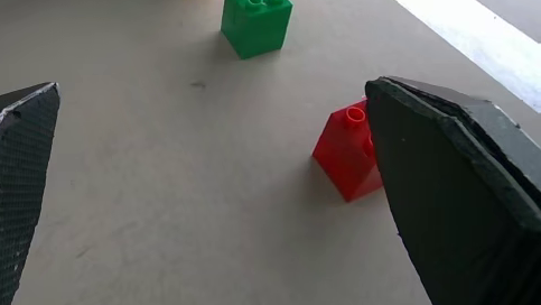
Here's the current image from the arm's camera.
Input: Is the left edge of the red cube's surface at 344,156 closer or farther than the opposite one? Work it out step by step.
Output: Normal (right, down, forward): (-0.80, 0.36, -0.48)
Result: Farther
